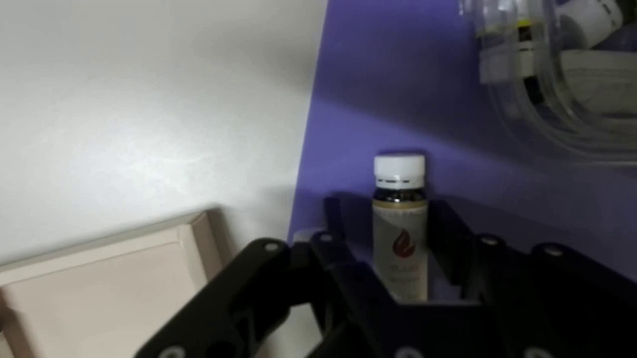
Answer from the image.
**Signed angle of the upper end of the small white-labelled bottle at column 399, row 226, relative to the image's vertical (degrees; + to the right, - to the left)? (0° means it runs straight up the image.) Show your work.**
Ends: upper column 396, row 153; lower column 402, row 303
Result: -3

